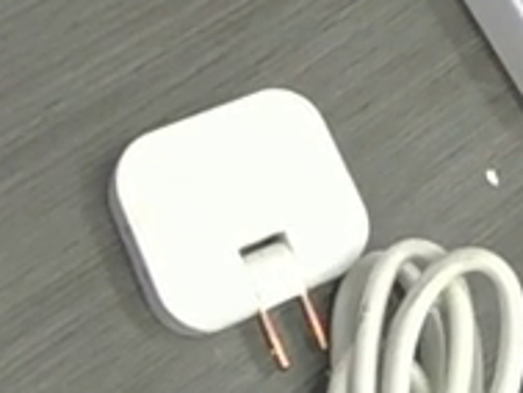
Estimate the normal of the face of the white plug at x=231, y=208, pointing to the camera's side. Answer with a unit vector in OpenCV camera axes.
[0.24, -0.22, -0.95]
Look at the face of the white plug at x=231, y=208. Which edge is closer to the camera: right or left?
The left edge
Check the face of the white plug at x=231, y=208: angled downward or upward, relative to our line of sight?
Upward
